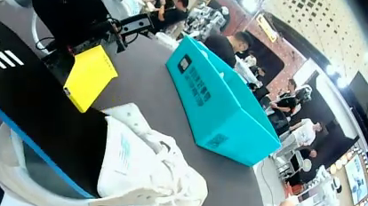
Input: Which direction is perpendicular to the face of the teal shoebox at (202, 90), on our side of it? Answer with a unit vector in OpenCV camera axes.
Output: x=-0.72, y=-0.35, z=-0.60
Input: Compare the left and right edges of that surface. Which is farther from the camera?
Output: The left edge
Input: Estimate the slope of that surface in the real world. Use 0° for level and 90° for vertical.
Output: 89 degrees
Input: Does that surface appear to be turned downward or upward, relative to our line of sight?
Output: Upward
